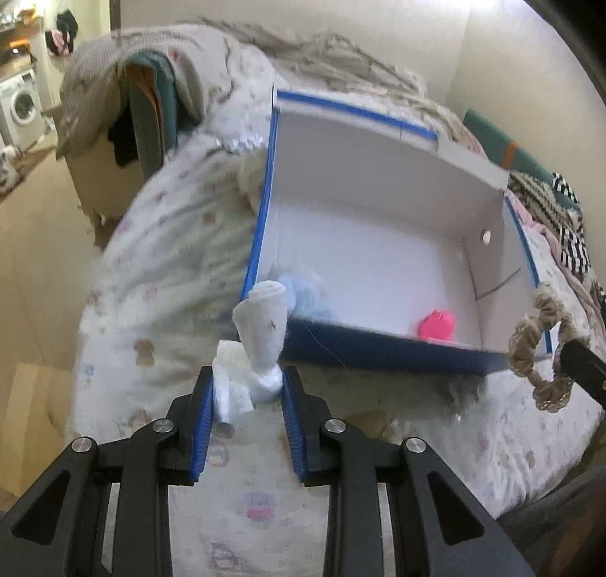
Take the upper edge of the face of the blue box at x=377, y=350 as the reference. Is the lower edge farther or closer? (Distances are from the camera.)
Farther
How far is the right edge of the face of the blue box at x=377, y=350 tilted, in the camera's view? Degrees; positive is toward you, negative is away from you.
4
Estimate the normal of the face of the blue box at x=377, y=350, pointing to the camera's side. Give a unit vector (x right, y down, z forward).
(-0.08, 0.90, -0.43)
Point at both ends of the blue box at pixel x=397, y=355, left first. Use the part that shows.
x=284, y=340 and x=507, y=366
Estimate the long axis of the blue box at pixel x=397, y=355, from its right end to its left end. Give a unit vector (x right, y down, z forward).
(-0.97, -0.16, -0.16)
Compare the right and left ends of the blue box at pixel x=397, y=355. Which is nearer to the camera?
Left
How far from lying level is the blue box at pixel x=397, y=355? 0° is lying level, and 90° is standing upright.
1°
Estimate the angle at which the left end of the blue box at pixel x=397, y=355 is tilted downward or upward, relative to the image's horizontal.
Up by 6°
